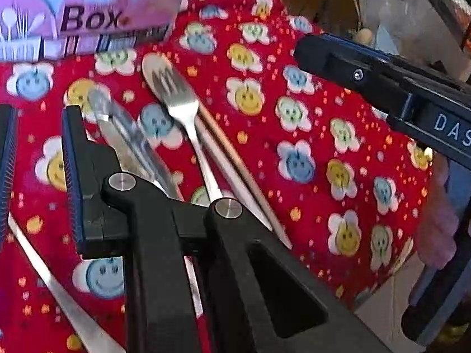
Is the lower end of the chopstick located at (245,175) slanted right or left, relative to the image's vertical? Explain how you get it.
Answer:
Ends: lower (289,248); upper (196,102)
Result: Right.
